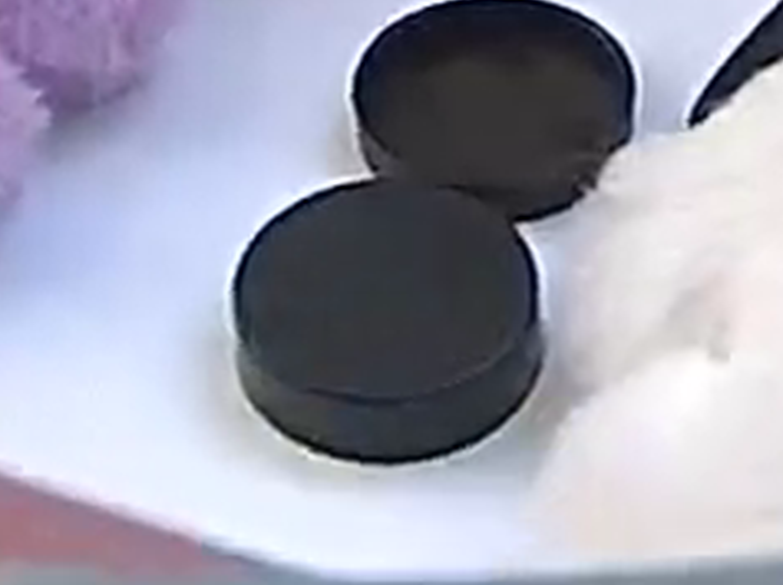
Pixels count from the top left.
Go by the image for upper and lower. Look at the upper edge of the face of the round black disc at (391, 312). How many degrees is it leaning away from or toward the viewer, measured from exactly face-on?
38 degrees away
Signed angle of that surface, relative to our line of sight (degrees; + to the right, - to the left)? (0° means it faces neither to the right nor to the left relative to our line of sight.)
-5
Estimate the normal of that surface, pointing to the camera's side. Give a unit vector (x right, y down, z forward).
(-0.06, -0.62, -0.78)
